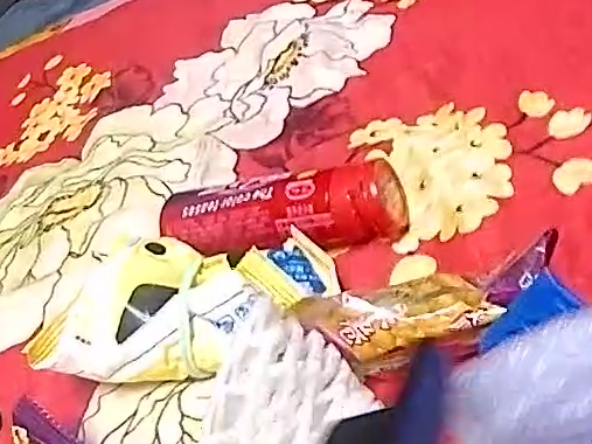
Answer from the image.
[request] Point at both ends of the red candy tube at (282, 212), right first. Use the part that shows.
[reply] (406, 197) and (160, 227)
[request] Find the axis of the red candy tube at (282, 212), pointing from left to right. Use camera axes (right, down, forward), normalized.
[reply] (0.94, -0.11, -0.33)
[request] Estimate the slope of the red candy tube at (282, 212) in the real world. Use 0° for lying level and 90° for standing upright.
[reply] 4 deg
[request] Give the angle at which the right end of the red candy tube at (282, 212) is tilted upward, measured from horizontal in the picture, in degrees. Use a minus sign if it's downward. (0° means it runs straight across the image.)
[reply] 7
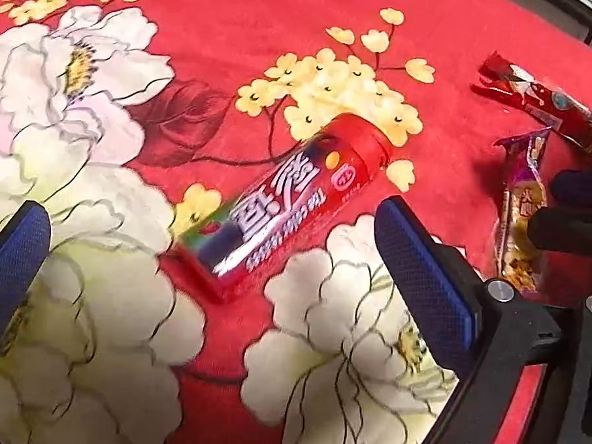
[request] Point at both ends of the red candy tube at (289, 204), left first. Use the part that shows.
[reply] (198, 275) and (376, 127)
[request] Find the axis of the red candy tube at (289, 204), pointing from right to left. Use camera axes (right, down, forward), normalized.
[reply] (-0.71, 0.61, -0.35)
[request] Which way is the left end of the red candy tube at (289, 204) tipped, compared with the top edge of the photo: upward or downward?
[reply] downward
